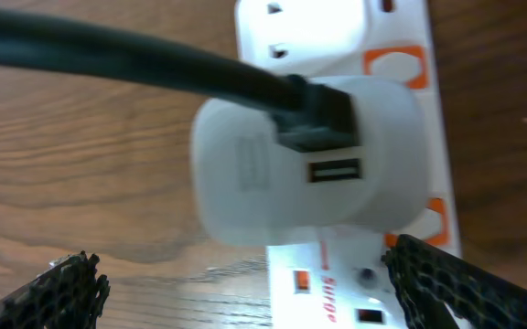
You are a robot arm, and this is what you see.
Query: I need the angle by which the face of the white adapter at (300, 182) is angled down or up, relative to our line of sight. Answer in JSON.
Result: {"direction": "down", "degrees": 3}
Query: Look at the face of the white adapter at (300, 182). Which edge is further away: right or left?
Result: The left edge
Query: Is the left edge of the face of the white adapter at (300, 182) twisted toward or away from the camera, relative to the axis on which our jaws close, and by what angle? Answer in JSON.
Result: {"direction": "away", "degrees": 21}
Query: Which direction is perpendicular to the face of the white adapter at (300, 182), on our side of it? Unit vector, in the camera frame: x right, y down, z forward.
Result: (-0.26, 0.00, -0.97)
